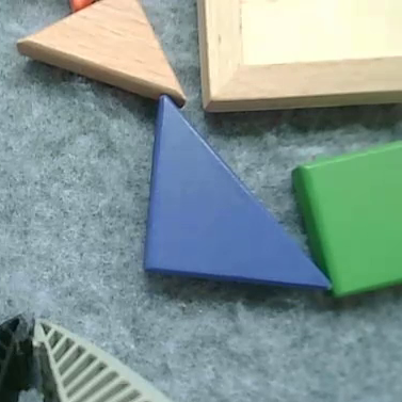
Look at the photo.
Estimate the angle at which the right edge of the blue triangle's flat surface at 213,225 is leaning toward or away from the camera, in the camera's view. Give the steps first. Normal (right, down, forward): [0.21, -0.20, -0.96]
Result: 14 degrees away from the camera
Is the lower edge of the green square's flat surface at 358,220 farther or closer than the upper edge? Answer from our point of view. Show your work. Normal (right, down, forward): [0.15, -0.18, -0.97]
Result: closer
